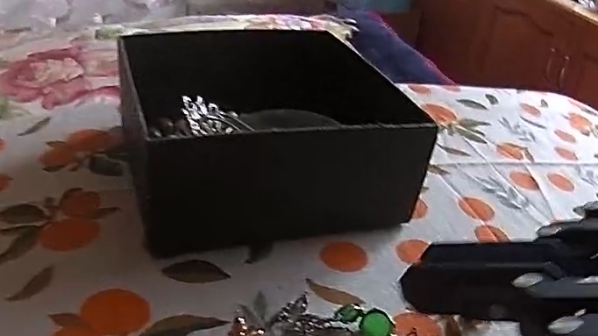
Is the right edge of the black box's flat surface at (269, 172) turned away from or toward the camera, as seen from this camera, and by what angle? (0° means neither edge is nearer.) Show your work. Normal (right, down, forward): [0.34, 0.55, -0.76]
Result: 21° away from the camera
